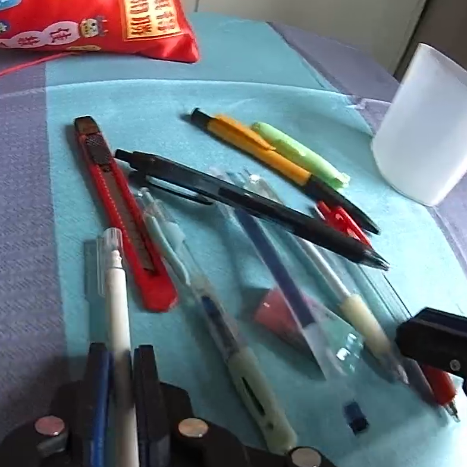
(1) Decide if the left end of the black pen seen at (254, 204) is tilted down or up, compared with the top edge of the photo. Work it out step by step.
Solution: Ends: left (114, 153); right (388, 267)
Result: up
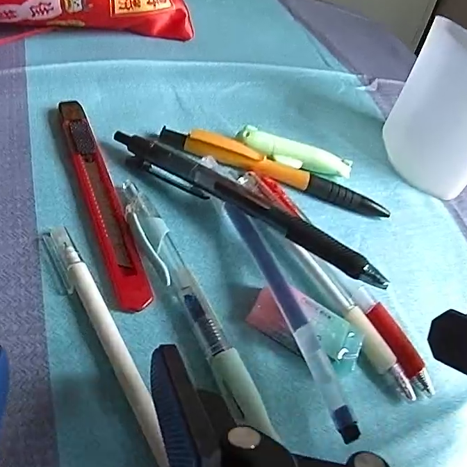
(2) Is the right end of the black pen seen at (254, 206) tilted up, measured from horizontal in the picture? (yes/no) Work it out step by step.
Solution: Ends: right (386, 287); left (115, 134)
Result: no
